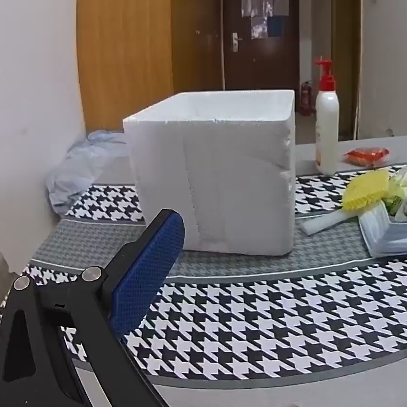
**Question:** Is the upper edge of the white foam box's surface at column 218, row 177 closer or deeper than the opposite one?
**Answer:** closer

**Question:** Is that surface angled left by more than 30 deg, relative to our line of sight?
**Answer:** no

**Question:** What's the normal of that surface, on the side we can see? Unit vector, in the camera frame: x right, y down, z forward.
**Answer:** x=-0.29, y=0.51, z=-0.81

